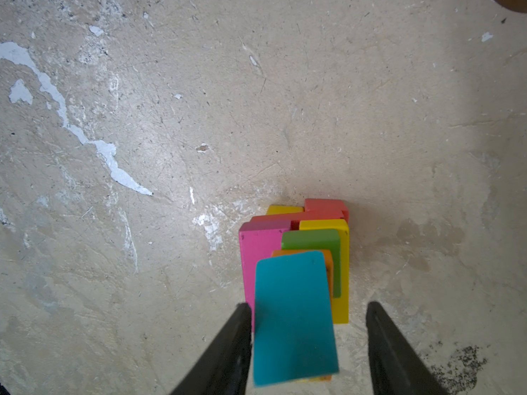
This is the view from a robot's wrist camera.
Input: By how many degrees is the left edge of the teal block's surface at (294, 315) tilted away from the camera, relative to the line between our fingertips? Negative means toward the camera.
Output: 2
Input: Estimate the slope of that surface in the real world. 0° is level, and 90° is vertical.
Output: 46 degrees.
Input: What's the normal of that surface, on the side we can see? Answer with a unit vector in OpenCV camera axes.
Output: (-0.18, -0.53, -0.83)
